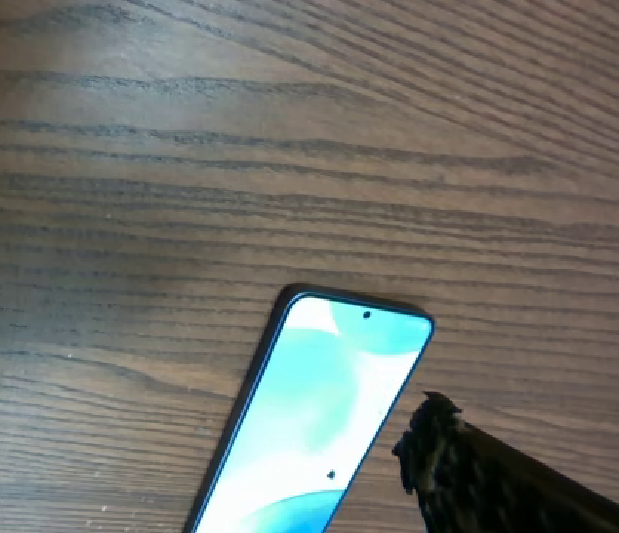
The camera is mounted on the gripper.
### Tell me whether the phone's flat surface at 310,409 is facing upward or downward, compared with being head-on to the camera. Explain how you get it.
Normal (right, down, forward): [0.44, 0.39, -0.81]
Result: Downward.

